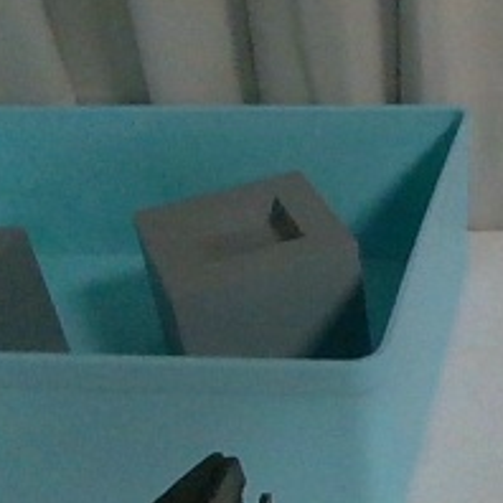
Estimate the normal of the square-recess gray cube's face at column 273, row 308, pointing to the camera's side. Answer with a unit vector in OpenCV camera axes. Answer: x=0.26, y=0.46, z=-0.85
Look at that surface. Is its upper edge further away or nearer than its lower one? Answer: nearer
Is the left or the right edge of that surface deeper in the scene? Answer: the right edge
